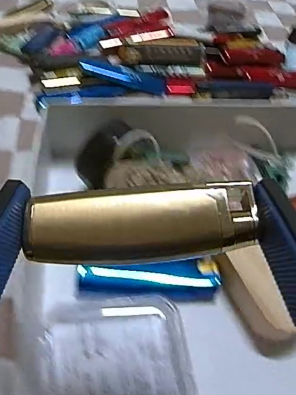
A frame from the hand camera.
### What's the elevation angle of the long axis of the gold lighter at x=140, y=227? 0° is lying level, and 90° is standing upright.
8 degrees

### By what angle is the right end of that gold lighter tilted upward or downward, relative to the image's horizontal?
4 degrees up

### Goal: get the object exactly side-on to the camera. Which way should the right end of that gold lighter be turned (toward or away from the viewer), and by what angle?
turn it 1 degree toward the viewer

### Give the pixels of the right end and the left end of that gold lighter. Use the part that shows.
x=257, y=215 and x=22, y=230

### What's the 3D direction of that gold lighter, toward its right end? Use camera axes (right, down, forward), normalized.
[1.00, -0.07, 0.04]

